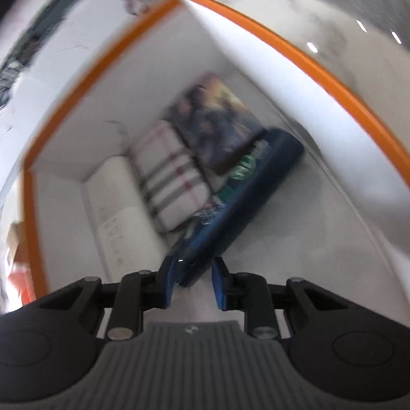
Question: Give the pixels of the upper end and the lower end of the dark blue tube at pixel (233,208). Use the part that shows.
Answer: (290,134) and (173,280)

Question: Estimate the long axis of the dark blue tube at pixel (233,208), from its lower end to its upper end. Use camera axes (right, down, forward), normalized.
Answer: (0.61, -0.78, -0.17)

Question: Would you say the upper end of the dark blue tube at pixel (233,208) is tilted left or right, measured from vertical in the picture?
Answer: Right

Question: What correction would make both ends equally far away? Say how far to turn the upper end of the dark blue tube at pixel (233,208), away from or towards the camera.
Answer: Turn it away from the camera by 7 degrees

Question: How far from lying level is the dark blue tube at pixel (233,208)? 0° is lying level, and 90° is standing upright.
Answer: 1 degree

